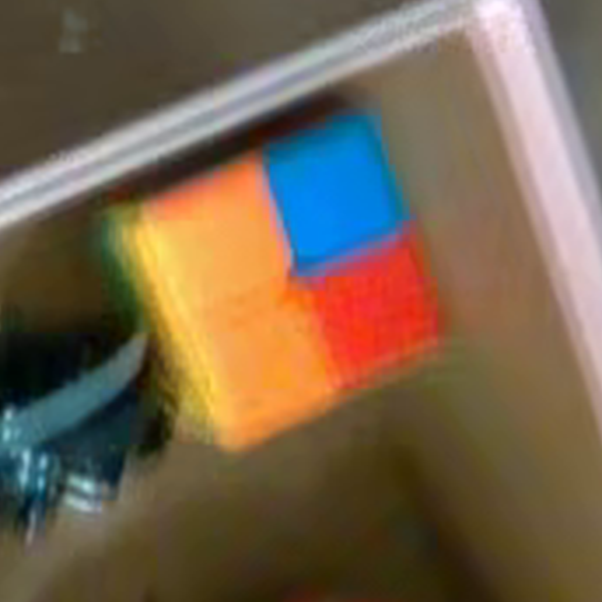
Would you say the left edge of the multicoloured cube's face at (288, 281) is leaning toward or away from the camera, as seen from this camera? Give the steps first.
Normal (right, down, forward): [0.36, 0.05, -0.93]
Result: toward the camera
